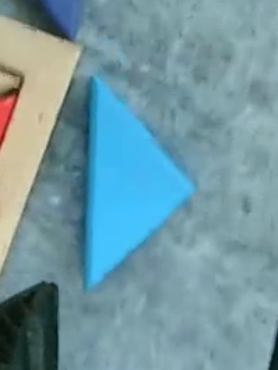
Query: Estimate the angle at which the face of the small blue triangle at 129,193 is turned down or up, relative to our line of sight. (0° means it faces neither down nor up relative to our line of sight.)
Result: 8° down
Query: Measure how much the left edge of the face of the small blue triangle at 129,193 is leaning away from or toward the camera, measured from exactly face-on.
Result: 7° toward
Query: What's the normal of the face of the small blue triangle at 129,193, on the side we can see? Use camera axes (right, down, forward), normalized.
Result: [0.14, 0.13, -0.98]
